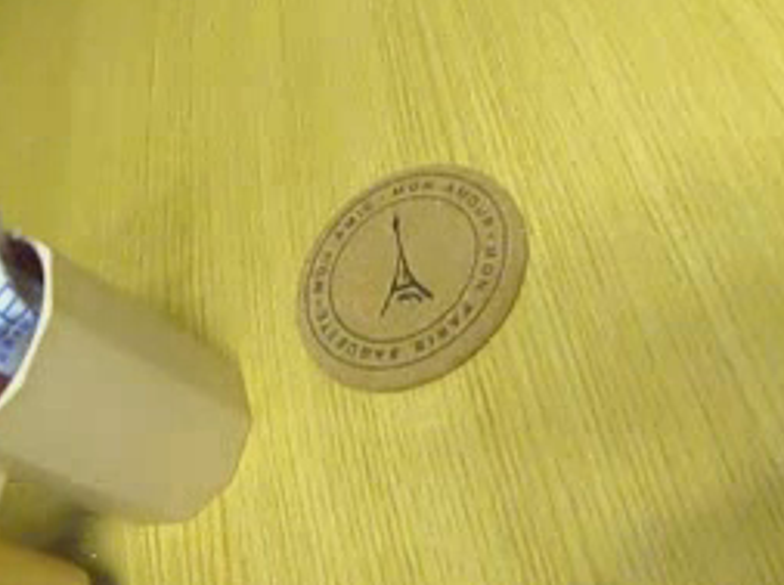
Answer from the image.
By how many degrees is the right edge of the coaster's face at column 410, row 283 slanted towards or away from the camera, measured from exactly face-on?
33 deg towards

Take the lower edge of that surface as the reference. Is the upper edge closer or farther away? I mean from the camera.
farther away

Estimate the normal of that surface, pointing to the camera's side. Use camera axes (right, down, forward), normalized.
[-0.50, -0.44, -0.74]

